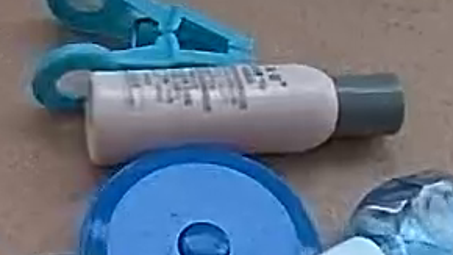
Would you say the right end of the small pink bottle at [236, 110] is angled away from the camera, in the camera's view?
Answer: Yes.
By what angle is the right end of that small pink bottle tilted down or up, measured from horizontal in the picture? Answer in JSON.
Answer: {"direction": "up", "degrees": 1}
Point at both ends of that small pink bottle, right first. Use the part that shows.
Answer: [406, 109] and [66, 114]
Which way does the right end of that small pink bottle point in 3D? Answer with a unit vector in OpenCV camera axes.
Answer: x=0.96, y=-0.02, z=0.29
